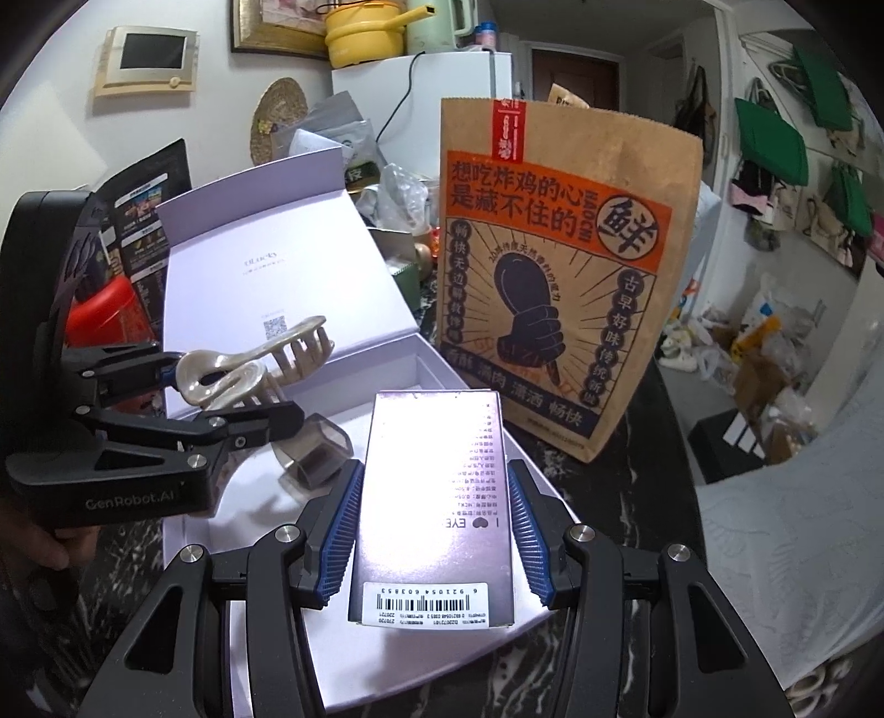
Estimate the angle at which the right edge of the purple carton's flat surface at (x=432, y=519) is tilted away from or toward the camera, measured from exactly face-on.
toward by 3°

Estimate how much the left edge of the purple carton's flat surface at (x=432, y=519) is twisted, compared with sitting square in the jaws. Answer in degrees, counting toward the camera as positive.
-3

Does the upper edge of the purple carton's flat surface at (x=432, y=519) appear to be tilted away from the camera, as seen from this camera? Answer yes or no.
yes

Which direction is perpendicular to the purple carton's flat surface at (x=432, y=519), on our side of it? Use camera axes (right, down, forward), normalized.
x=-0.03, y=-0.68, z=-0.73

